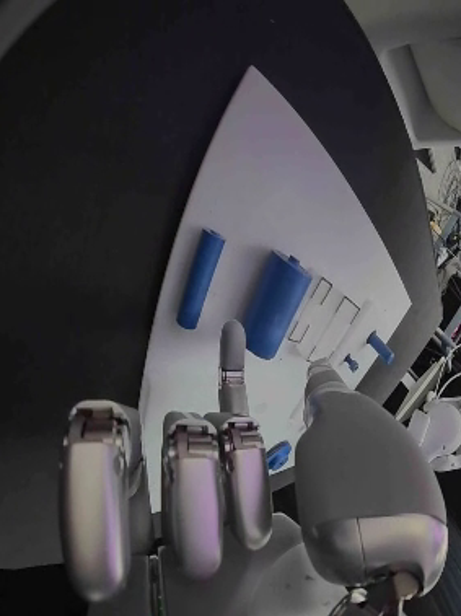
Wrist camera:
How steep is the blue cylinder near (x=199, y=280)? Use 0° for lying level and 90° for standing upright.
2°.

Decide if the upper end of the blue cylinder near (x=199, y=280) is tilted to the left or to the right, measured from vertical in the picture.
Right.

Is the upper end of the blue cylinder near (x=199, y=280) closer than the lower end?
Yes.

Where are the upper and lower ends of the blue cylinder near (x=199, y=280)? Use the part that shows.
(x=215, y=231) and (x=185, y=328)

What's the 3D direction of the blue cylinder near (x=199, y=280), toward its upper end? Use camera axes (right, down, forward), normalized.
[0.39, -0.87, -0.31]

